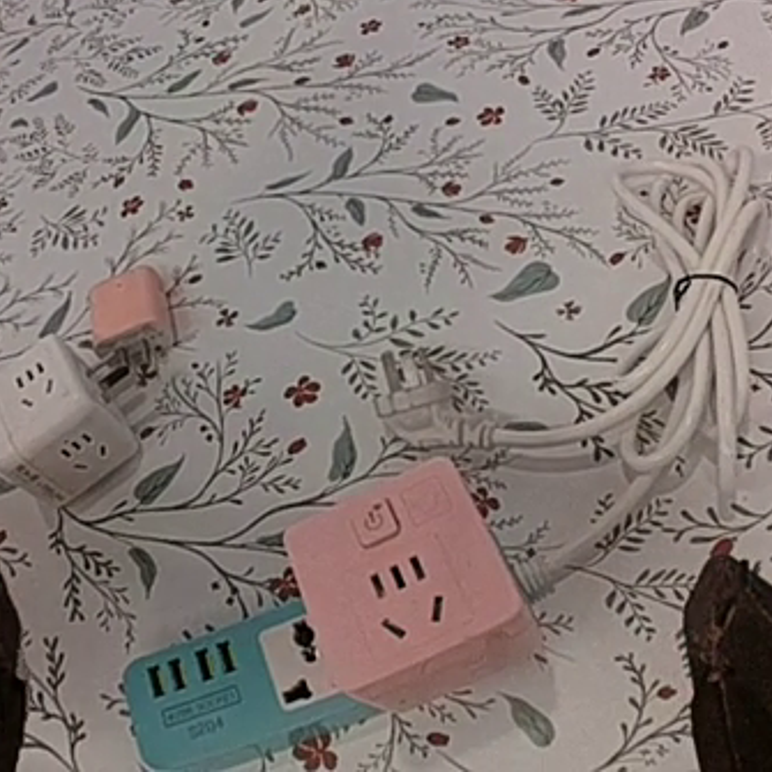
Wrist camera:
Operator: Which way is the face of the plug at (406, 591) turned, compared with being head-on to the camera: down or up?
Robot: up
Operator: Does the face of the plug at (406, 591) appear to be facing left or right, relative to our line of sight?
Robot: left
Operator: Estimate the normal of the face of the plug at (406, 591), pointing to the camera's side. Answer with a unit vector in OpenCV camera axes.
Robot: (-0.27, -0.48, -0.83)
